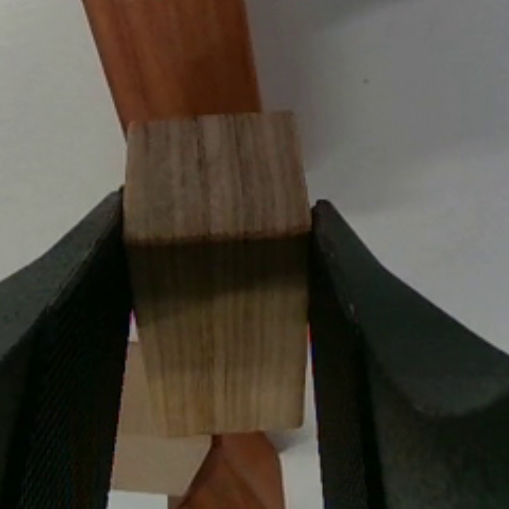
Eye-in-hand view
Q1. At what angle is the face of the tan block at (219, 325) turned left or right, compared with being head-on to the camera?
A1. 5° right

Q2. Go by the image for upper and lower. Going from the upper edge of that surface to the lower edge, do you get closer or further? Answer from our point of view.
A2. further

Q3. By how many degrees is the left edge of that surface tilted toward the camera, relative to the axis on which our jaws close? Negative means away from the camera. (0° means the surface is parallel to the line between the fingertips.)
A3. 5

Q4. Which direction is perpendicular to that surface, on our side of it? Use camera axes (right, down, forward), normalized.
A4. x=0.08, y=0.75, z=-0.65

